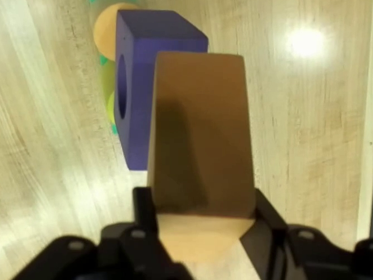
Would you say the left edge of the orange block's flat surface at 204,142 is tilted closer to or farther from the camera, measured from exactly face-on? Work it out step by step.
Normal (right, down, forward): (0.12, -0.42, -0.90)
Result: closer

